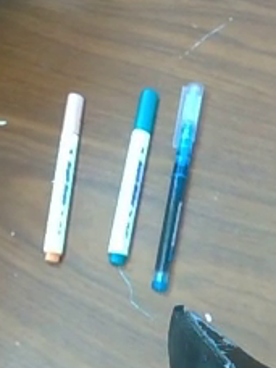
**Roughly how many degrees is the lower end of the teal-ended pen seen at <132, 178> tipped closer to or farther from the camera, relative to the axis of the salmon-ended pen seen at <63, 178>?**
farther from the camera by 2 deg

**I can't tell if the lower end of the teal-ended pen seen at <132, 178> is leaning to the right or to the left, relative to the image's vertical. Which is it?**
to the left

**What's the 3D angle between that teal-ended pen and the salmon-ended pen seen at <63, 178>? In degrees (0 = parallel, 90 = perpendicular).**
5 deg

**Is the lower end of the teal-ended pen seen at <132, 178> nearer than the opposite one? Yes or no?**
yes

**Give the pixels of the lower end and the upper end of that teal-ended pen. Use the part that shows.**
<114, 265> and <151, 89>

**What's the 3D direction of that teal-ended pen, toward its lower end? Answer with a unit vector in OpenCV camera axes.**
x=-0.19, y=0.95, z=-0.25

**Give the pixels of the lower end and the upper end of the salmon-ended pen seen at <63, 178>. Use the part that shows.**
<51, 262> and <76, 93>

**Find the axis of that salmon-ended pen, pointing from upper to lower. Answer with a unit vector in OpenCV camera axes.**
x=-0.11, y=0.95, z=-0.28

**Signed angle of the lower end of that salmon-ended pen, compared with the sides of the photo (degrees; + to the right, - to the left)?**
-8

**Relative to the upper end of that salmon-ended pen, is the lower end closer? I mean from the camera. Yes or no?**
yes

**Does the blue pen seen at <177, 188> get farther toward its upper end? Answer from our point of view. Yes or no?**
yes

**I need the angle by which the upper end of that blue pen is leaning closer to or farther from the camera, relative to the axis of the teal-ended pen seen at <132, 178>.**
farther from the camera by 1 deg

